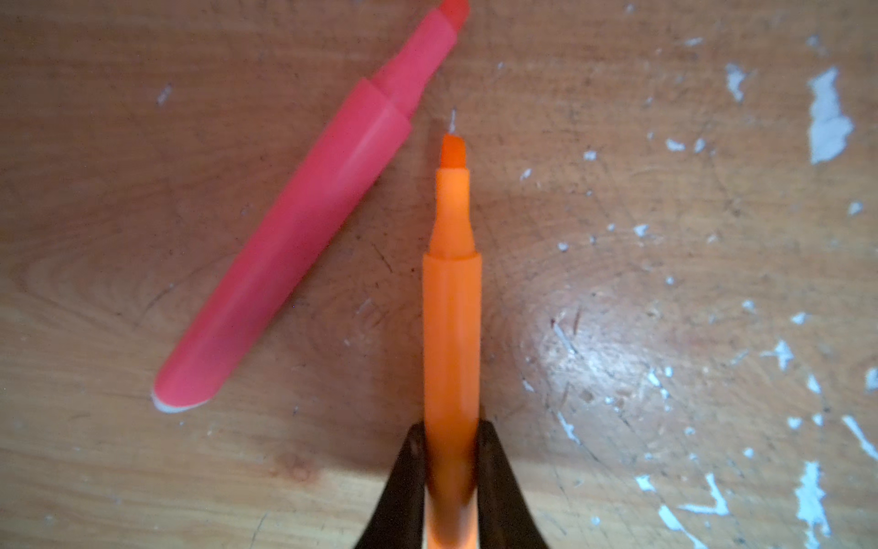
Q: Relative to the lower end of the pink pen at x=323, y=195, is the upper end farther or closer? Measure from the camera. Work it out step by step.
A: Ends: upper x=467, y=1; lower x=163, y=411
Axis, lower to upper (right, down, forward): x=0.66, y=-0.73, z=-0.18
Result: Closer
